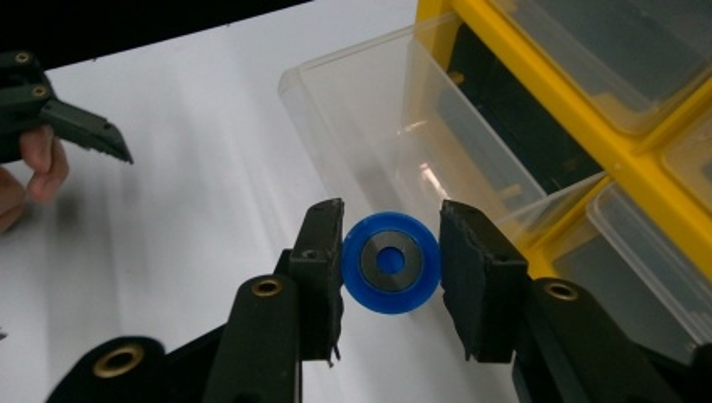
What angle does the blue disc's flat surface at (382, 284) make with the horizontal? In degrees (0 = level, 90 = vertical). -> 27 degrees.
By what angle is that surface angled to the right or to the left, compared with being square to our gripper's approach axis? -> Left by 3 degrees.
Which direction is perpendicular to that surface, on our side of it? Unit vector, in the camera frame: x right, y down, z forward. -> [-0.04, -0.05, -1.00]
